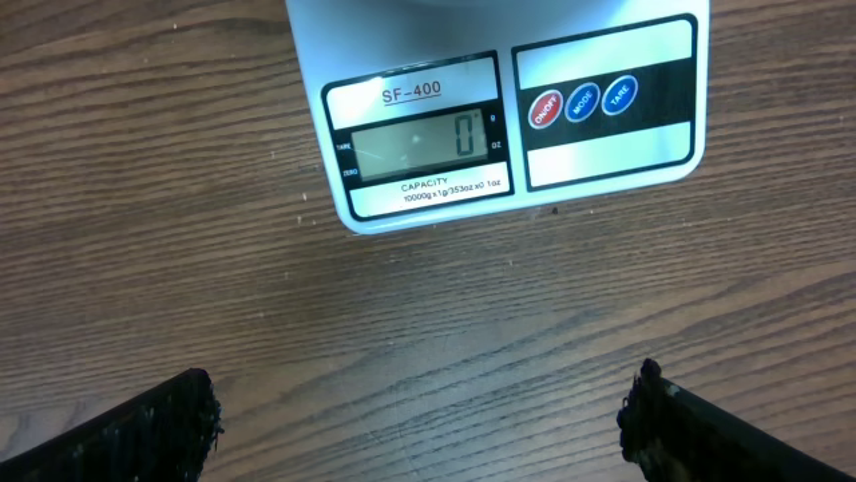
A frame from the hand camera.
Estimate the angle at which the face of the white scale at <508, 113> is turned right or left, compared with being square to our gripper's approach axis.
0 degrees
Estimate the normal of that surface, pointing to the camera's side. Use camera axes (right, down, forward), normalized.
x=0.00, y=0.33, z=-0.94
